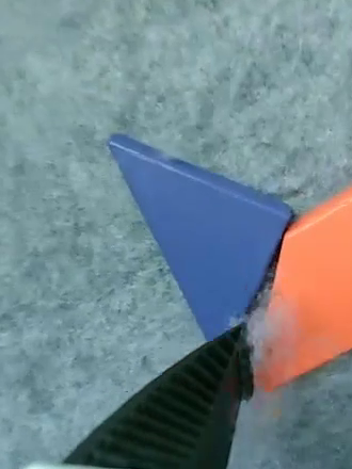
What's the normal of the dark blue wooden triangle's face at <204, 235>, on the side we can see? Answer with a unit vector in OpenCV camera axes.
[-0.28, 0.28, -0.92]
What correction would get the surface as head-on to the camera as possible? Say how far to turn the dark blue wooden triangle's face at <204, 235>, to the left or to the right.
Turn it right by 14°.
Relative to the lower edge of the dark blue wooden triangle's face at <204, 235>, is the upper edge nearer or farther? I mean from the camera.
Nearer.
